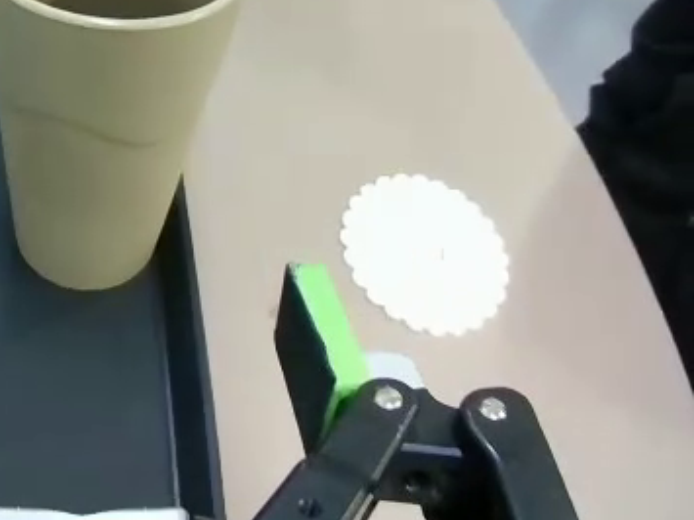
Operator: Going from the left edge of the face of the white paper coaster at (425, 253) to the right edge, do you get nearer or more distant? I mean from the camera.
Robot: More distant
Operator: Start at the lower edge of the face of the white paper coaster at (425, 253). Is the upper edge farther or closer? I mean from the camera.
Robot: Farther
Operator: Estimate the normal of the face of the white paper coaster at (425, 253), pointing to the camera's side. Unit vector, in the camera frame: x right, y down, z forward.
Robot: [0.34, -0.54, -0.77]
